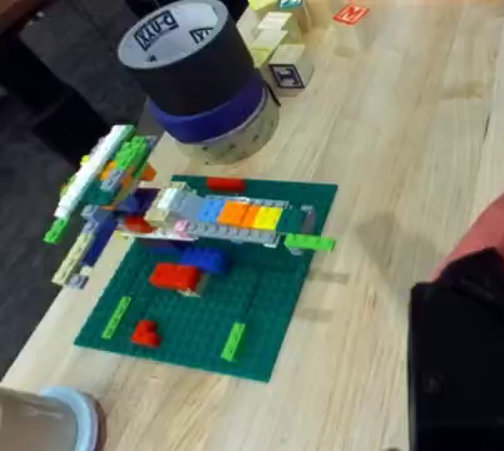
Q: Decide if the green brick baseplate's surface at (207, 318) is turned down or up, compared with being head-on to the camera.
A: up
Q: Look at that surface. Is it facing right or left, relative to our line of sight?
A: left
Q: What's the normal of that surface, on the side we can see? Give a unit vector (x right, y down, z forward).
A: (-0.42, -0.53, -0.73)
